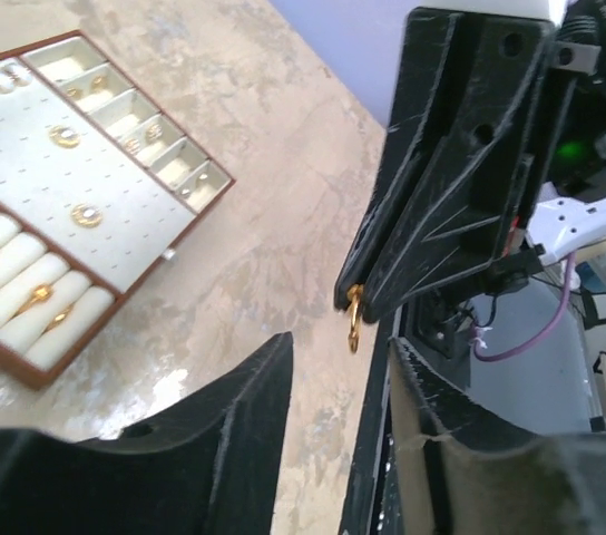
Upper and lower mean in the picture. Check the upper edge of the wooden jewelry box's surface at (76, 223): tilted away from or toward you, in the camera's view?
Away from me

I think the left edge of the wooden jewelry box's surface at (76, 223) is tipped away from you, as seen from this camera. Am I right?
No

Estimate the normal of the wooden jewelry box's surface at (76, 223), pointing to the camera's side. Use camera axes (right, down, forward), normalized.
(0.62, -0.40, -0.68)

